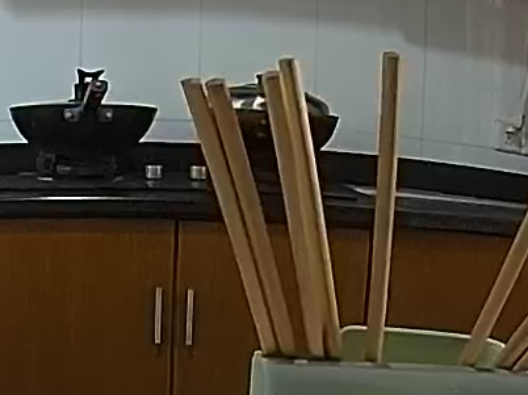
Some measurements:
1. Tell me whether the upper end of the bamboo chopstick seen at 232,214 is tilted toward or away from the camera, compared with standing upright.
toward
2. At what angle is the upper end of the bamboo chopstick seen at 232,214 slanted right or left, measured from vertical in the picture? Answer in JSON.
{"direction": "left", "degrees": 16}
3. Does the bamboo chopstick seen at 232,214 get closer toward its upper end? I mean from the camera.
yes
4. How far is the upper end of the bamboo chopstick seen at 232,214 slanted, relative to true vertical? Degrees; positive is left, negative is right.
18
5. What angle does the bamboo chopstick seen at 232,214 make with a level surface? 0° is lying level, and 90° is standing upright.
61°
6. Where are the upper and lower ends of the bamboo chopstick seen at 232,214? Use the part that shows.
191,76 and 271,354
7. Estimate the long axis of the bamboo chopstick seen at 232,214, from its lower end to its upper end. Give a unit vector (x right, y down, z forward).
[-0.22, -0.87, -0.44]
